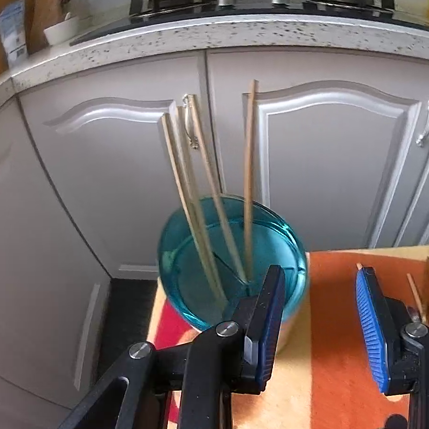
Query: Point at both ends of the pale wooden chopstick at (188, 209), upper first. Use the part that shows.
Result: (165, 112) and (221, 302)
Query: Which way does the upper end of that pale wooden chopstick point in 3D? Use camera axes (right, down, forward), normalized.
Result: (-0.27, -0.93, -0.26)
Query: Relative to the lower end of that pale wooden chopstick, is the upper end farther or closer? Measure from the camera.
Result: closer
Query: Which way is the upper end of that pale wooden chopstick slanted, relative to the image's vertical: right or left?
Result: left
